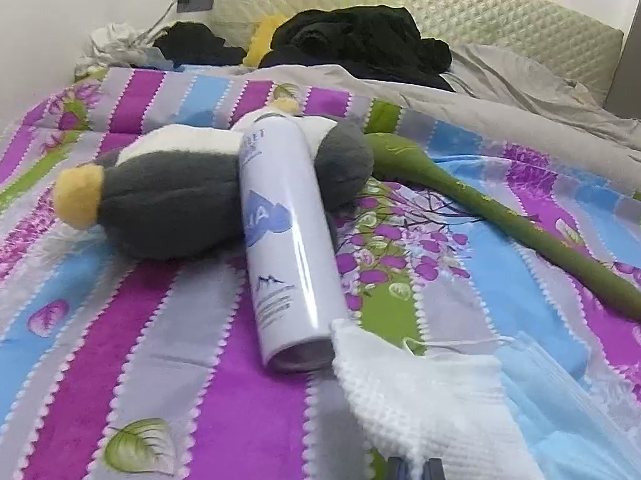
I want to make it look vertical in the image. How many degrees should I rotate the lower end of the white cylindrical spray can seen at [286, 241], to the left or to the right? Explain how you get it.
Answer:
Ends: lower [309, 370]; upper [269, 113]
Result: Turn it to the left by 9 degrees.
